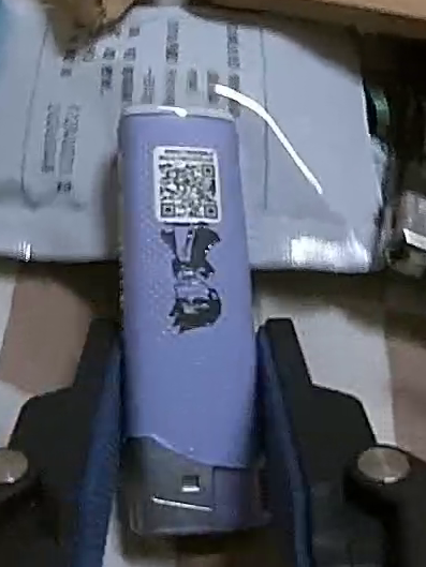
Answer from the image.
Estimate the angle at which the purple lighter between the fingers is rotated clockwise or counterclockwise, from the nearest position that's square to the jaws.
0°.
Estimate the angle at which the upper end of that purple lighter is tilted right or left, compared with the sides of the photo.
0°.
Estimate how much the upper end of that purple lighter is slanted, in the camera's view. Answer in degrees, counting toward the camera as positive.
-12
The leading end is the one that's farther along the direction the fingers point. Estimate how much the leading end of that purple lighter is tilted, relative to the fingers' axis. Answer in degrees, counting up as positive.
51
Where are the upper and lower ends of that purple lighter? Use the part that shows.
column 188, row 105 and column 189, row 535
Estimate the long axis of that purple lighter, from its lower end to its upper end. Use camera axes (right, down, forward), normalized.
[-0.01, -0.97, 0.25]
